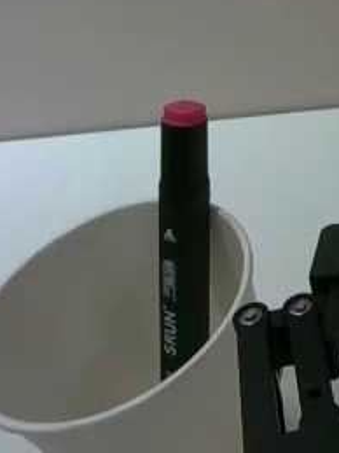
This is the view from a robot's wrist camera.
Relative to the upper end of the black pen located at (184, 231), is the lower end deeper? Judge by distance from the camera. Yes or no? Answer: yes
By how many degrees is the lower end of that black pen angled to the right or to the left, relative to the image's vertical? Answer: 0°
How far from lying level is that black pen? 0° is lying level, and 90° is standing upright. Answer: 69°
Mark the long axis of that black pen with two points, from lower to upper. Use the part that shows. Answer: (183, 375) and (184, 100)
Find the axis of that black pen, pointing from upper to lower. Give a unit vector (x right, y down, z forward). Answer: (0.04, 0.82, 0.57)
